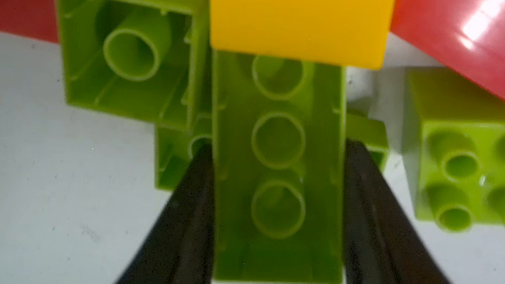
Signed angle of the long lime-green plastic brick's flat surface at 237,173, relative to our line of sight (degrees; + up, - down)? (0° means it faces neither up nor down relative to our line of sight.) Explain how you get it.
Normal (right, down, forward): [-0.09, 0.52, -0.85]
Result: -35

